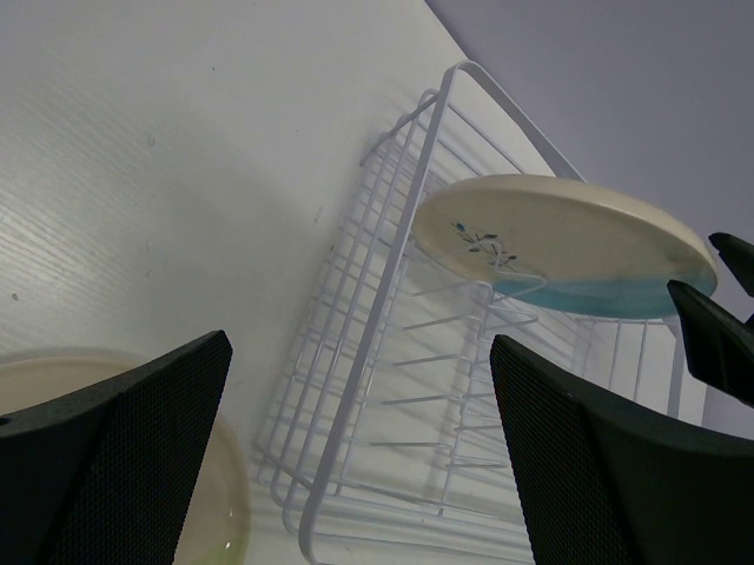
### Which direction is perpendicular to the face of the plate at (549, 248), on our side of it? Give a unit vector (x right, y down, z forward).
(-0.32, 0.90, -0.29)

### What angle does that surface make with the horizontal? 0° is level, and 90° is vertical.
90 degrees

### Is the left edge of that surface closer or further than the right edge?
Further

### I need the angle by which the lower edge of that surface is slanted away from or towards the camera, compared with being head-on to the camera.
Away by 63 degrees

